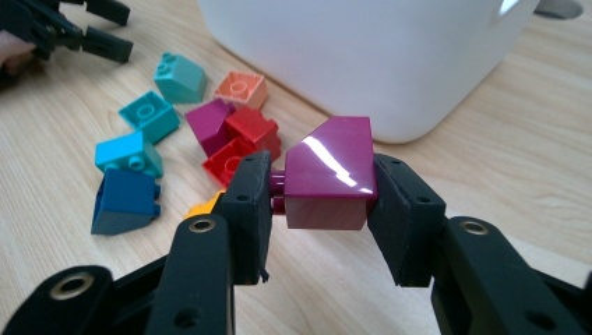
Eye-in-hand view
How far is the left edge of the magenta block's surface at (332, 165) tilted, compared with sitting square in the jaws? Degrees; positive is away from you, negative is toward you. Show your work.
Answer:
Normal (right, down, forward): x=-0.05, y=-0.54, z=-0.84
Line between the fingertips: x=1.00, y=0.01, z=0.01
Result: 3
